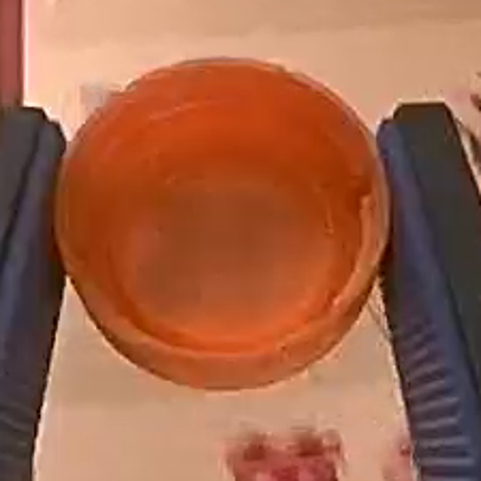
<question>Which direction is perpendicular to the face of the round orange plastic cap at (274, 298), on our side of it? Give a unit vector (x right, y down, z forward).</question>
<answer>[0.05, -0.06, -1.00]</answer>
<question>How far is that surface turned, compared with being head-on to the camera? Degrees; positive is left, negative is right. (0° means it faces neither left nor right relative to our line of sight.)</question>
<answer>-4</answer>
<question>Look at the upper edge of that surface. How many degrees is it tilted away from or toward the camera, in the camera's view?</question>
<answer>1 degree away</answer>
